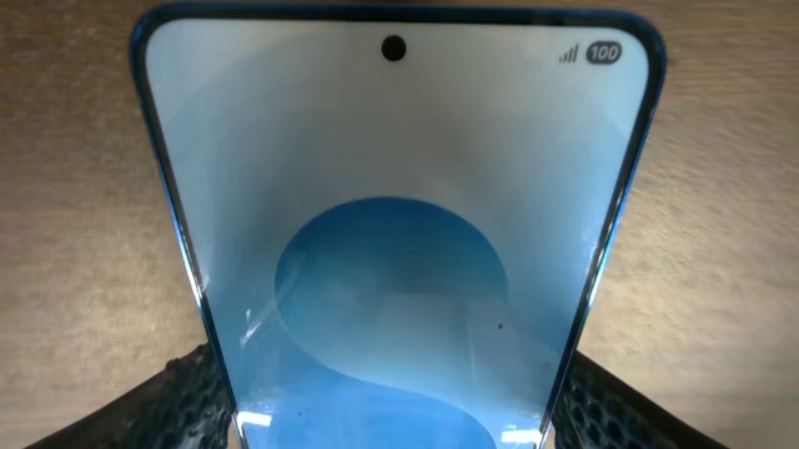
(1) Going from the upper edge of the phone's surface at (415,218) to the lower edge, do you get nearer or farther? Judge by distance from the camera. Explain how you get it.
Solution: Normal (right, down, forward): x=-0.01, y=0.43, z=-0.90
Result: Farther.
